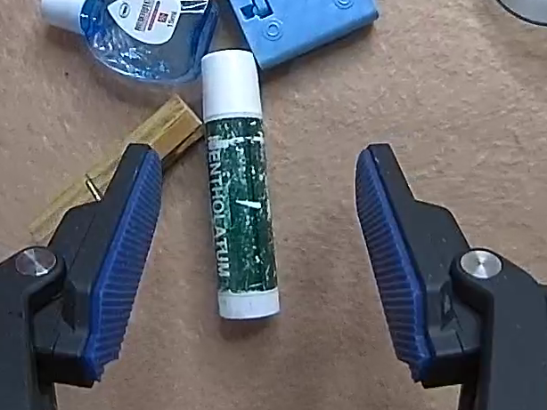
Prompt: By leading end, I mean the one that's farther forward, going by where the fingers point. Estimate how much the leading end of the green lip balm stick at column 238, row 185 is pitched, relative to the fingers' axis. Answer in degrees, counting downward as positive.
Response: -54

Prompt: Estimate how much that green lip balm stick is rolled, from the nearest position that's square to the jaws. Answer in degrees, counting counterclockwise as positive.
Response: 6

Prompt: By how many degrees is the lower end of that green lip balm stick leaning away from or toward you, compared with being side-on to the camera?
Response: 4° toward me

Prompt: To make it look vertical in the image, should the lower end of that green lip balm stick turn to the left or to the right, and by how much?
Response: turn it 4° to the left

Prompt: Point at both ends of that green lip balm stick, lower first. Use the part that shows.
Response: column 250, row 321 and column 228, row 48

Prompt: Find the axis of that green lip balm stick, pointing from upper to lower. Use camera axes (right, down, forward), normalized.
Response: (0.09, 1.00, -0.02)

